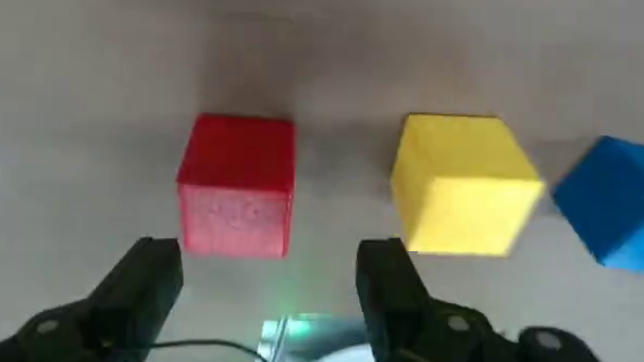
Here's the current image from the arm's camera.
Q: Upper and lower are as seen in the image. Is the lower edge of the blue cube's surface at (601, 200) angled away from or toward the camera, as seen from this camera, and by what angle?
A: toward the camera by 12°
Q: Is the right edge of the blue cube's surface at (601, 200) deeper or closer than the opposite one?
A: closer
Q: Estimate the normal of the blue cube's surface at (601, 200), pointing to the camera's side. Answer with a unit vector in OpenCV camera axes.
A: x=-0.94, y=-0.21, z=-0.26
